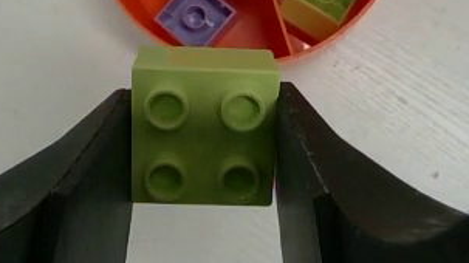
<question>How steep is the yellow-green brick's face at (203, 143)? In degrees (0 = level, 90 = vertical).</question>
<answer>24 deg</answer>
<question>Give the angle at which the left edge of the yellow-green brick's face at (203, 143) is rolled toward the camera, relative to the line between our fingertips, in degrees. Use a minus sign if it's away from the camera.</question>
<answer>4</answer>
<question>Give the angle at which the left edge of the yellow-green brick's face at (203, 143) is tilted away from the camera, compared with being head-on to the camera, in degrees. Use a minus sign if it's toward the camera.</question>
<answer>-1</answer>
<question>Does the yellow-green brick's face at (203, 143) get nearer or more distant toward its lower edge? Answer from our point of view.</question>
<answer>more distant</answer>
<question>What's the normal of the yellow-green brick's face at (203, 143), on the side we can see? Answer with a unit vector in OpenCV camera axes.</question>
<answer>[0.07, 0.39, -0.92]</answer>
